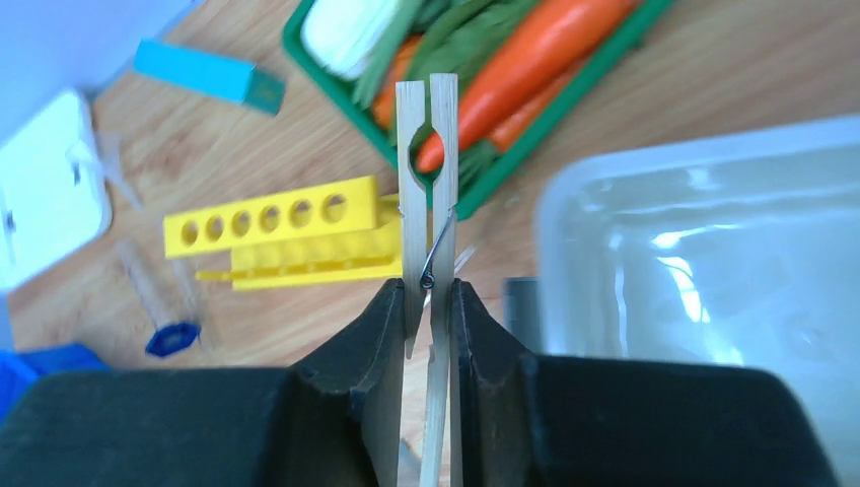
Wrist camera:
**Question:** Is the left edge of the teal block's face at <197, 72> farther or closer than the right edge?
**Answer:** farther

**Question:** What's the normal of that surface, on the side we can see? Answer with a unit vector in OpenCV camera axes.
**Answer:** (-0.40, 0.00, -0.92)

